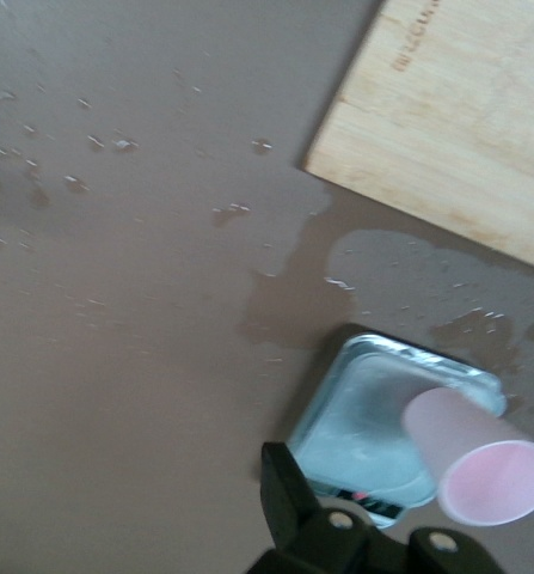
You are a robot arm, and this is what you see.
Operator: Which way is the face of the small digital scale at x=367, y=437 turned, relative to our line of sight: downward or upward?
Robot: down
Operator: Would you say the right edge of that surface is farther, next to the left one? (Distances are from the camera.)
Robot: yes
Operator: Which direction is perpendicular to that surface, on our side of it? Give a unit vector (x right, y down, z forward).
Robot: x=0.16, y=0.39, z=-0.91
